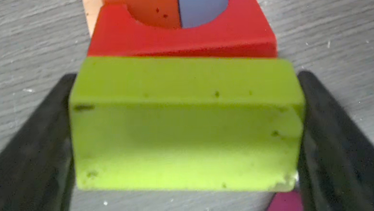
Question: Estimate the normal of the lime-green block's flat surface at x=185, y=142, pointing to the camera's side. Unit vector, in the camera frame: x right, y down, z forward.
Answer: [0.03, 0.72, -0.69]

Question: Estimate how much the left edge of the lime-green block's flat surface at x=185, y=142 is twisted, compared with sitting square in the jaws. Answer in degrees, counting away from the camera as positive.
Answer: 0

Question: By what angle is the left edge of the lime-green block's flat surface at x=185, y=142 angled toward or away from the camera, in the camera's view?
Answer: 2 degrees toward

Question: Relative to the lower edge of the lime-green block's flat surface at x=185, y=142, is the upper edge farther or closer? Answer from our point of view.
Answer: closer

